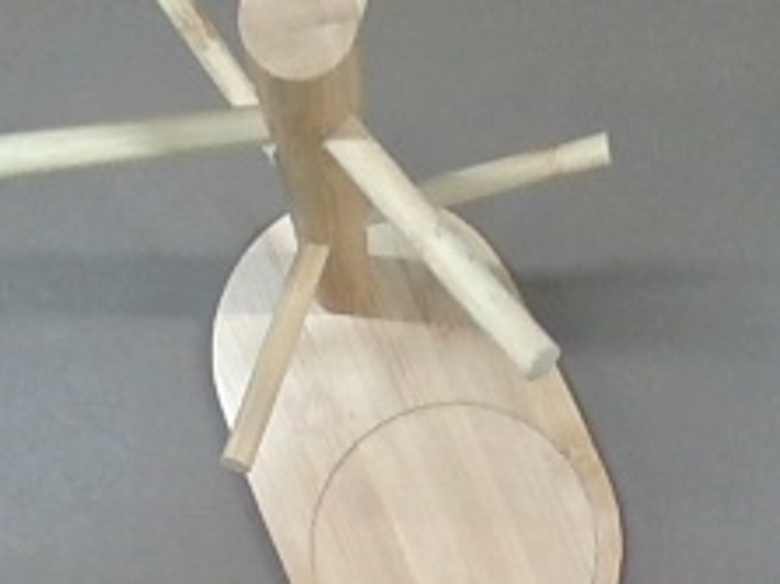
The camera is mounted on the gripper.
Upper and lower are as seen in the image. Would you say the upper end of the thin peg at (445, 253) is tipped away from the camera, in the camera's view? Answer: Yes.
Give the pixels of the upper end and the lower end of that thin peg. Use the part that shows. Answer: (337, 130) and (549, 370)
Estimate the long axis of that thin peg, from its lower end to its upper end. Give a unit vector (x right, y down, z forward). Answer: (-0.60, -0.66, 0.45)
